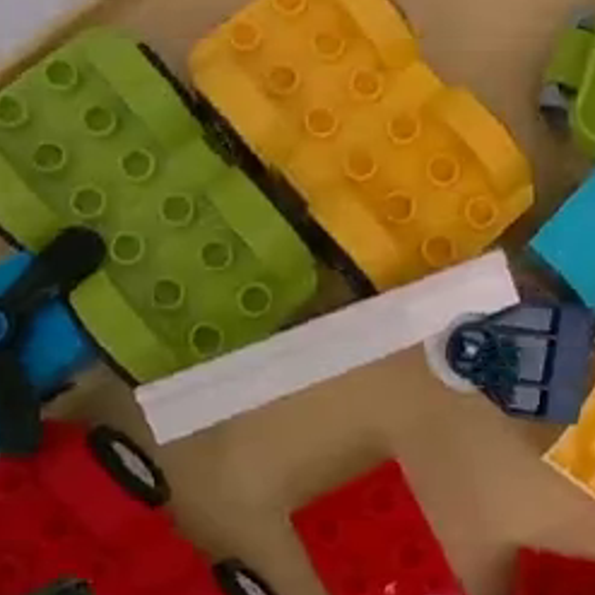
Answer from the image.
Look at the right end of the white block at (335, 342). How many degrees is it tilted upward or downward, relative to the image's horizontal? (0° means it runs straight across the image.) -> 22 degrees up
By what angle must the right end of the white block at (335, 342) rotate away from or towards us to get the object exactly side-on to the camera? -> Turn it 3 degrees away from us
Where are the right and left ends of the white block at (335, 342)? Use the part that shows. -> (510, 271) and (145, 420)
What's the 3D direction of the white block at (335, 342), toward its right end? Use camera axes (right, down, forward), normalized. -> x=0.92, y=-0.38, z=-0.07
